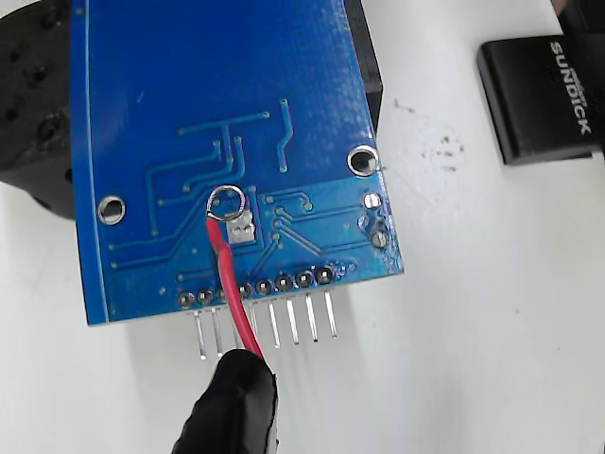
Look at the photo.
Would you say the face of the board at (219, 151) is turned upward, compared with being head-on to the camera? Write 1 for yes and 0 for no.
1

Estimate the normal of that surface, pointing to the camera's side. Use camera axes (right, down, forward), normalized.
(-0.05, -0.24, -0.97)

